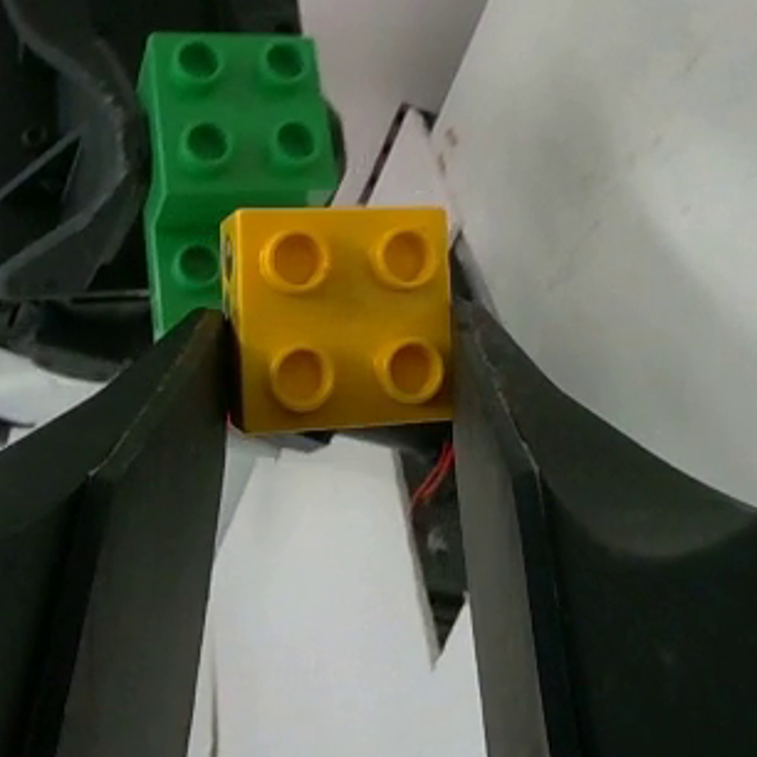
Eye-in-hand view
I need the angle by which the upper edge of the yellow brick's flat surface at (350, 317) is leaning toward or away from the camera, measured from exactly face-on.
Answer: 0°
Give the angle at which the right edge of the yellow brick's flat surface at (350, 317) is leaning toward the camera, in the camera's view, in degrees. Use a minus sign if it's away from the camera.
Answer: -12
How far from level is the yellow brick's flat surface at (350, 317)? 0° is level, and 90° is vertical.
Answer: 87°
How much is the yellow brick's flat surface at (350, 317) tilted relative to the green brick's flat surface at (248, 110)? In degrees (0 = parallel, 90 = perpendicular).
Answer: 8°
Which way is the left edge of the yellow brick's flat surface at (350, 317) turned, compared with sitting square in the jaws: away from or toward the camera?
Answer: Toward
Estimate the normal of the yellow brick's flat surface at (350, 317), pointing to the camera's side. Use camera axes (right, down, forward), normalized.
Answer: x=0.24, y=0.07, z=-0.97
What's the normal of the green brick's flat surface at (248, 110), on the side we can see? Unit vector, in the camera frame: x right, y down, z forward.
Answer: x=0.30, y=-0.05, z=-0.95
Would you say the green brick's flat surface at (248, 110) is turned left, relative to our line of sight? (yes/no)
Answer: No
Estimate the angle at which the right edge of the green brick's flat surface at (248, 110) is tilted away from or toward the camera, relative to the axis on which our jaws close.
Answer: 18° away
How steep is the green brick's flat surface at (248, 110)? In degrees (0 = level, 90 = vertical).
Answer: 89°
